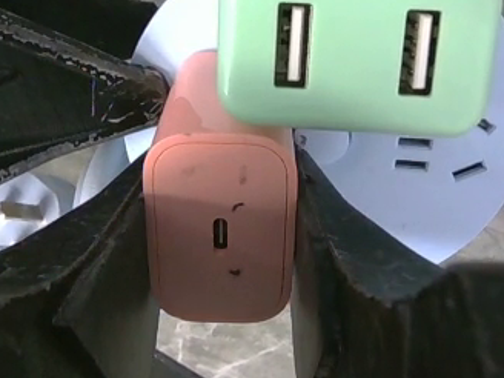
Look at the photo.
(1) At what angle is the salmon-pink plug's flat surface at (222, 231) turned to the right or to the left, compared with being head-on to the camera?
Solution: 7 degrees to the left
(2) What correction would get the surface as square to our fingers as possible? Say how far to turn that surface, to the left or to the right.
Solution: Turn it 3 degrees to the right
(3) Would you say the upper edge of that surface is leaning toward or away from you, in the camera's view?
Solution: Toward me
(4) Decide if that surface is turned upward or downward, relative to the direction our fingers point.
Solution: Upward
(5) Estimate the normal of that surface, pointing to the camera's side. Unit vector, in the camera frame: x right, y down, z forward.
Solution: [-0.06, 0.52, -0.85]
